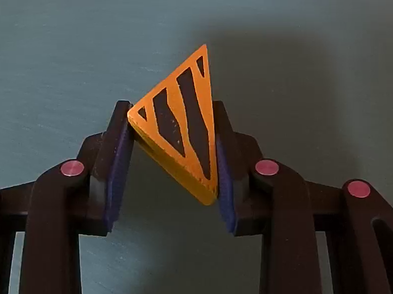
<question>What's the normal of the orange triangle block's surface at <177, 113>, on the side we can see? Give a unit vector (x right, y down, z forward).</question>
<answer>(0.14, -0.29, -0.95)</answer>
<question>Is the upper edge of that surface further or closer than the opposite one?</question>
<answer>further</answer>
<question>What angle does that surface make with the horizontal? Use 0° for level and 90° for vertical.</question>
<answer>8 deg</answer>
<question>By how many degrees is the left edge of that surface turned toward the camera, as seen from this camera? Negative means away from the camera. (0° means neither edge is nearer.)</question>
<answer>5</answer>
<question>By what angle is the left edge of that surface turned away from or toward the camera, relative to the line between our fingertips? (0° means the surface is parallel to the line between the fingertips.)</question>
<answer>3 deg toward the camera</answer>
